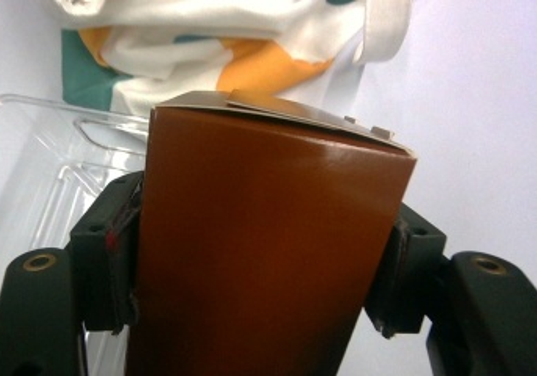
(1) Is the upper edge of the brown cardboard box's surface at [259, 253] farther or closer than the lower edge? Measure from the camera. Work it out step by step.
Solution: Normal (right, down, forward): x=0.11, y=0.31, z=-0.94
Result: closer
